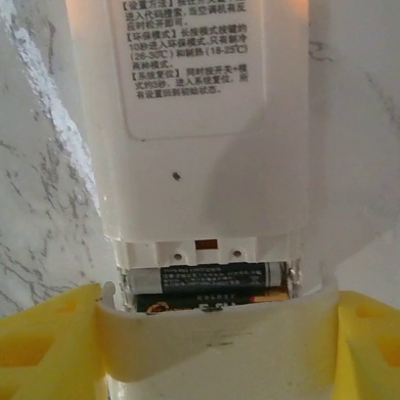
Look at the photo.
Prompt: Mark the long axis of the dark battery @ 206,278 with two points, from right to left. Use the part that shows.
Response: 286,275 and 126,281

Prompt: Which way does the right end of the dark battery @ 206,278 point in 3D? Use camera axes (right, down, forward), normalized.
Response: (1.00, -0.04, -0.06)

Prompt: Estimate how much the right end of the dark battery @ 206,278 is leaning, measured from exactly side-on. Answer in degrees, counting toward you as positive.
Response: 3

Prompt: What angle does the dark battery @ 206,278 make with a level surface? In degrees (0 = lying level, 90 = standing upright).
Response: 0 deg

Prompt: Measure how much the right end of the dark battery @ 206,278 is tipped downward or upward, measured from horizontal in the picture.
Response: 2 deg upward

